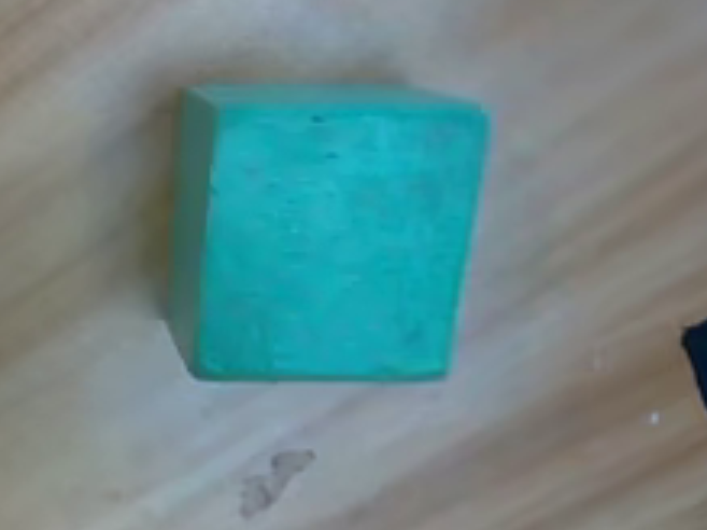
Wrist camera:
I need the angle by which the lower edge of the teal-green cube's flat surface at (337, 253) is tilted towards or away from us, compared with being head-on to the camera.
10° away from us

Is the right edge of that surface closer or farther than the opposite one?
farther

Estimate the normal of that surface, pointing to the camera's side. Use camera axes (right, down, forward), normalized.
[0.24, 0.17, -0.96]

